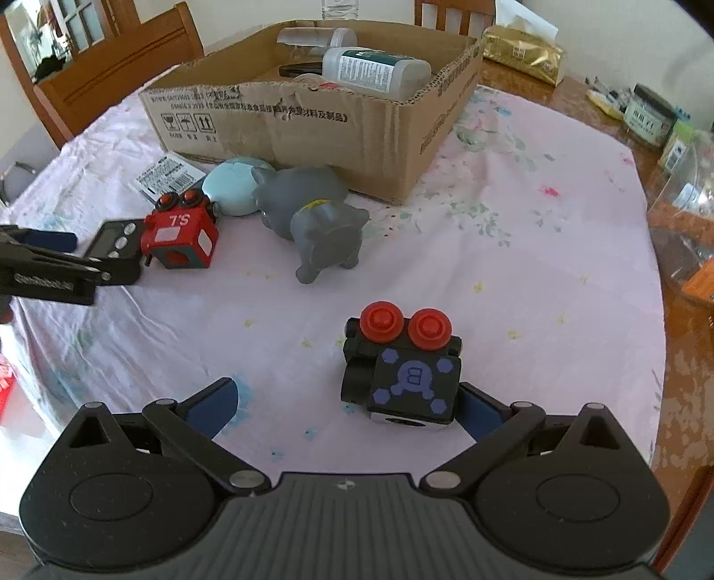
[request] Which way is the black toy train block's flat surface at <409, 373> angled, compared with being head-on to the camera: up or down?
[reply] up
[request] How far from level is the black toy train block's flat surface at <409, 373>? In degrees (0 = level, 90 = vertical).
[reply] 5 degrees
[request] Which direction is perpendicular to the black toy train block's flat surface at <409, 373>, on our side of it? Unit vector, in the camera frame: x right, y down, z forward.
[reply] [-0.04, -0.45, -0.89]
